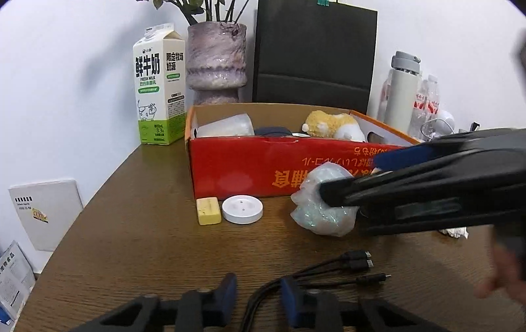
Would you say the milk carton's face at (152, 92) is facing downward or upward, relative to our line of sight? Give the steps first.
Normal (right, down, forward): x=-0.24, y=0.37, z=-0.90
Result: down
